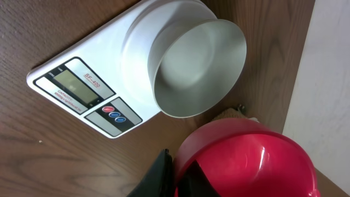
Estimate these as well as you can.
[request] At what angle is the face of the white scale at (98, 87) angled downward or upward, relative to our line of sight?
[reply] 37° down
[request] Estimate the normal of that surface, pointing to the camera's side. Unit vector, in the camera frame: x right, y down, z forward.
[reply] x=0.38, y=0.65, z=-0.66
